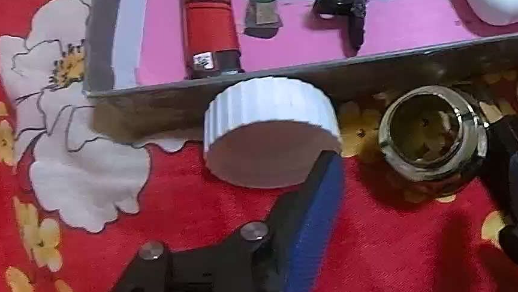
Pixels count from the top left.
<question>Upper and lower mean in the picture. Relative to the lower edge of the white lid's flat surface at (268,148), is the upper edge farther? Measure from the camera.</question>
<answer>No</answer>
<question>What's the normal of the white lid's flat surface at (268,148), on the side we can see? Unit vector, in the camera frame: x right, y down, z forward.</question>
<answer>x=0.07, y=0.83, z=-0.55</answer>
